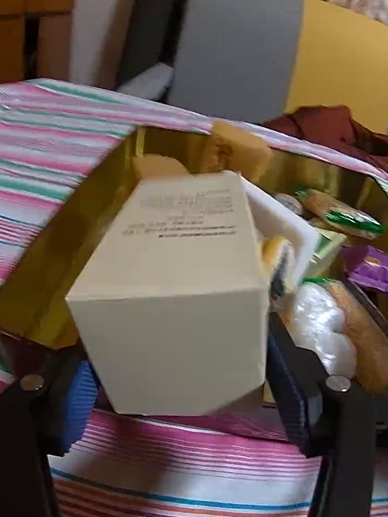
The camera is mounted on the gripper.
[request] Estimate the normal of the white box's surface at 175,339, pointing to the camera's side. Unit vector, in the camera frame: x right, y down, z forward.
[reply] (0.00, 0.49, -0.87)
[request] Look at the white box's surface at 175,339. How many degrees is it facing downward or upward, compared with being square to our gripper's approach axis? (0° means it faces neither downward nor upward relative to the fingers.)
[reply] 9° down.
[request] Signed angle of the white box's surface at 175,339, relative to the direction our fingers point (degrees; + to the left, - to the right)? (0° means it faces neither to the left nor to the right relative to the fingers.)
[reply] 2
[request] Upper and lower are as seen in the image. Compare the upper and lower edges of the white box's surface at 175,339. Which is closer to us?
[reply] Upper.
